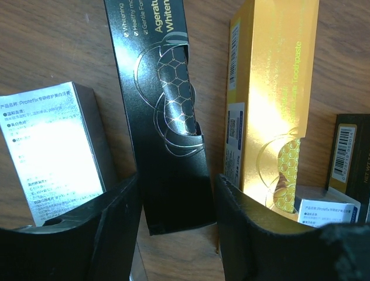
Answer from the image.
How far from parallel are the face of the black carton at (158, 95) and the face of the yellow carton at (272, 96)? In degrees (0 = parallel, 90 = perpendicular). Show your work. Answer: Normal (right, down, forward): (0.06, 0.12, -0.99)
Other normal: (0.09, 0.12, -0.99)
Result: 2°
